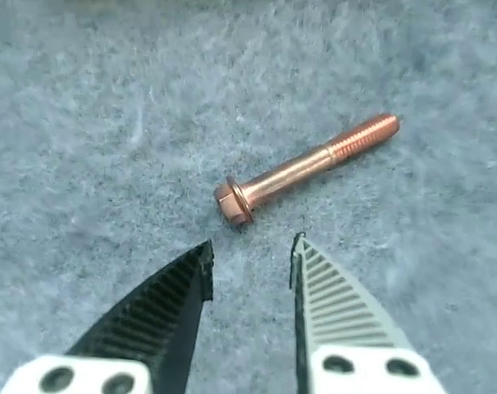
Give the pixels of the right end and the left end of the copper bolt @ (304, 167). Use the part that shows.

(398, 119) and (220, 209)

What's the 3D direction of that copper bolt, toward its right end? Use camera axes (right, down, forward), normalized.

(0.89, -0.45, 0.08)

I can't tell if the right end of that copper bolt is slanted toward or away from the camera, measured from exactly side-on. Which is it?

away from the camera

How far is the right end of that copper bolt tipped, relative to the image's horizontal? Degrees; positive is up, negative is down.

27

